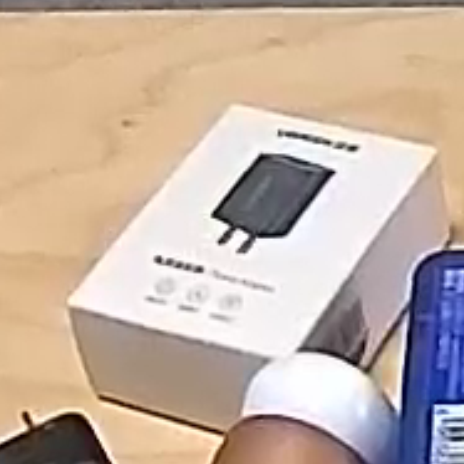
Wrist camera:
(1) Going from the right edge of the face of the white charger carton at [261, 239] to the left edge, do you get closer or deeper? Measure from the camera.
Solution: Deeper
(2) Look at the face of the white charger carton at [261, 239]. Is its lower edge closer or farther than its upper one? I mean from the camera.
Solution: Closer
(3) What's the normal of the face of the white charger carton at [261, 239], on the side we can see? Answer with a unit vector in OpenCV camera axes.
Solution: x=-0.18, y=-0.79, z=-0.58
